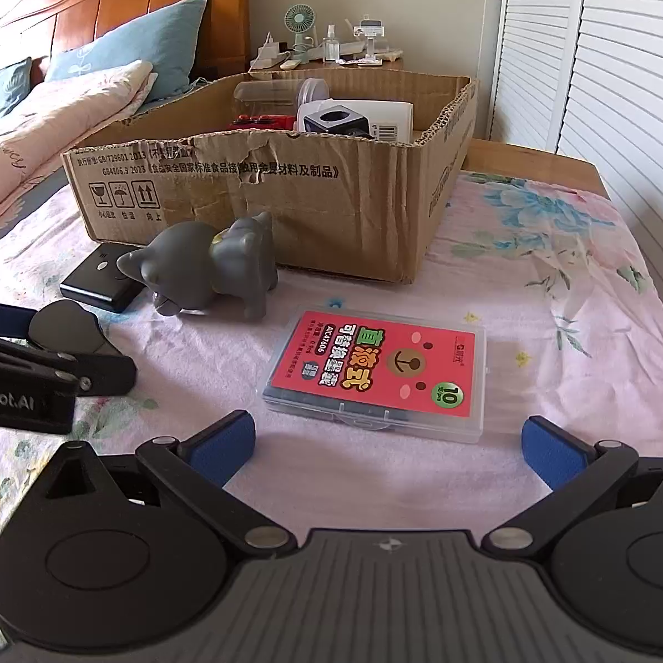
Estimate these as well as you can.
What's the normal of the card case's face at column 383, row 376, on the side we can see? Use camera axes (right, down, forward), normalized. [-0.10, -0.69, -0.71]
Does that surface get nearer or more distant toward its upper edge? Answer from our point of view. more distant
